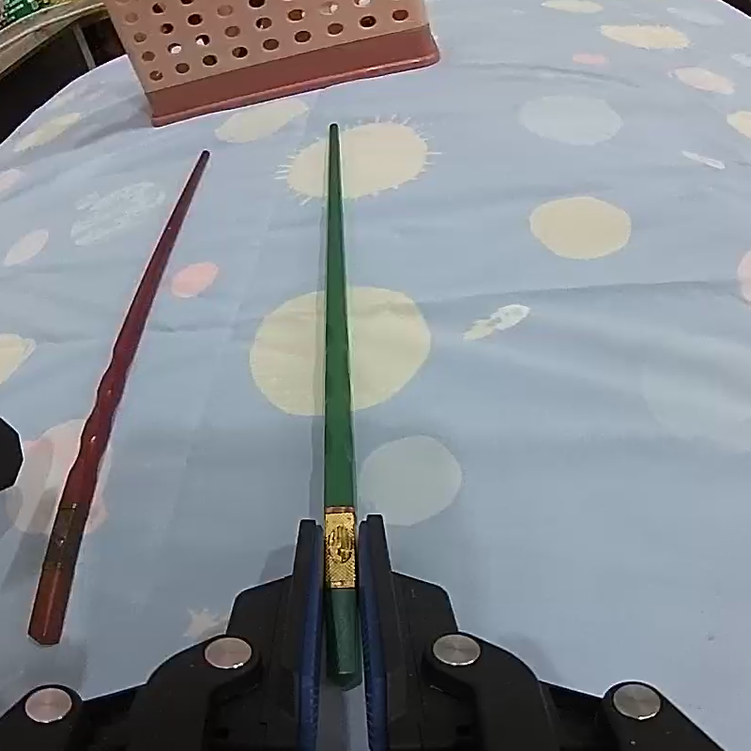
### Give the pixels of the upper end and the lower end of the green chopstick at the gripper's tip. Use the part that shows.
[333, 125] and [343, 687]

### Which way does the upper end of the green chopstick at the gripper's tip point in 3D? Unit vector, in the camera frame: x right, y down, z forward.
x=-0.06, y=-0.73, z=0.68

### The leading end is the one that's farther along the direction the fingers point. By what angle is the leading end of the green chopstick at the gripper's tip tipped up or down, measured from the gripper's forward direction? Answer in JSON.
{"direction": "up", "degrees": 34}

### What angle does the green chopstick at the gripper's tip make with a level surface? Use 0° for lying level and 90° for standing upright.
2 degrees

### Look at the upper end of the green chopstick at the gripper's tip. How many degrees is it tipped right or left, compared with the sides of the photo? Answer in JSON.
{"direction": "left", "degrees": 1}

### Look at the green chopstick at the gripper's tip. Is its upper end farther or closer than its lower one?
Farther

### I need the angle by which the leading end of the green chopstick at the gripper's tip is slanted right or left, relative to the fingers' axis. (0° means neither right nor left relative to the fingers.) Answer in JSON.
{"direction": "left", "degrees": 1}

